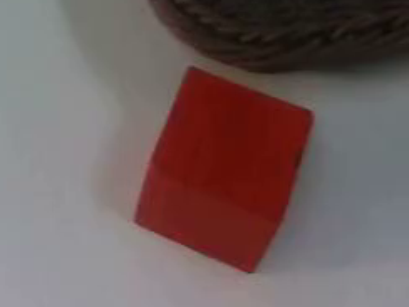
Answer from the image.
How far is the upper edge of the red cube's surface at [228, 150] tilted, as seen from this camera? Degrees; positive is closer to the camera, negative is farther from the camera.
-26
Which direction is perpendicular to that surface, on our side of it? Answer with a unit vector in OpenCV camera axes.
(0.14, -0.43, -0.89)
